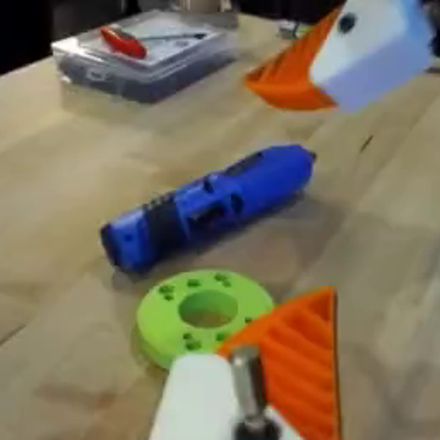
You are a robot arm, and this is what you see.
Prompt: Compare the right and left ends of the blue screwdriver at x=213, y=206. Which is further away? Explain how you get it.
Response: Ends: right x=315, y=158; left x=107, y=256
Axis, left to right (right, down, forward): [0.78, -0.39, 0.49]
Result: right

